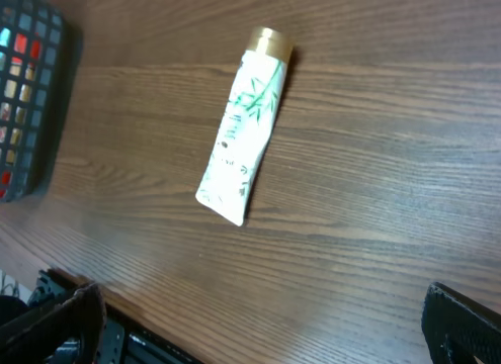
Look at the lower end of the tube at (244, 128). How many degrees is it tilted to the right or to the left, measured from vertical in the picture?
19 degrees to the left.
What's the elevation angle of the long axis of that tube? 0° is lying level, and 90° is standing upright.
7 degrees.
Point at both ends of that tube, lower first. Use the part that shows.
(214, 218) and (277, 32)
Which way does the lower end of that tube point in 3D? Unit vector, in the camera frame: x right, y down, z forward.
x=-0.32, y=0.91, z=0.25
